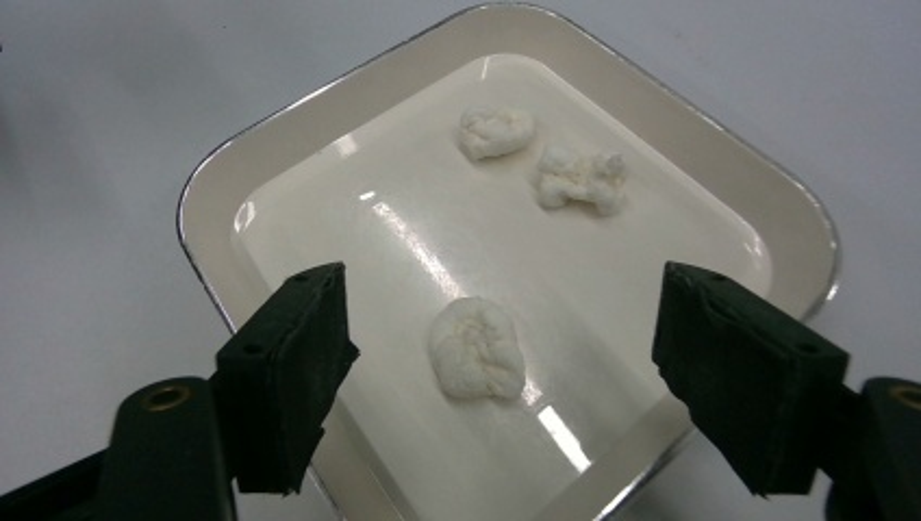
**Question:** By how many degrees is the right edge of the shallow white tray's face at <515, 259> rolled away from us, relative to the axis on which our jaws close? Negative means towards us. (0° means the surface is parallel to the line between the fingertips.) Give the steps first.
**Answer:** Normal (right, down, forward): [-0.06, -0.46, -0.88]
Line between the fingertips: [1.00, 0.01, 0.01]
Result: -4

